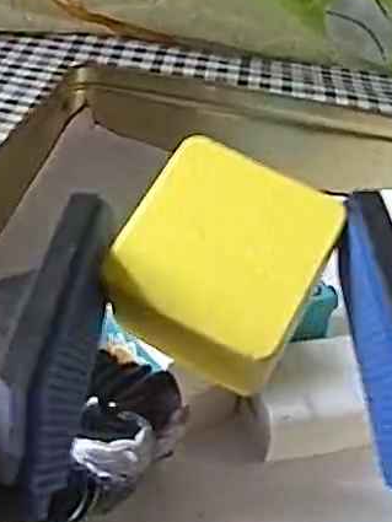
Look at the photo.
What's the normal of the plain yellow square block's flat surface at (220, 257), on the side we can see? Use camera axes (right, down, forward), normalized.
x=0.00, y=-0.34, z=-0.94

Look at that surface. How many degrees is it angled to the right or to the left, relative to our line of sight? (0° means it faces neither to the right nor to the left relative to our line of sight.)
to the right by 2°

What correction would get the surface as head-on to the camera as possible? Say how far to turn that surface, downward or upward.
turn it downward by 20°

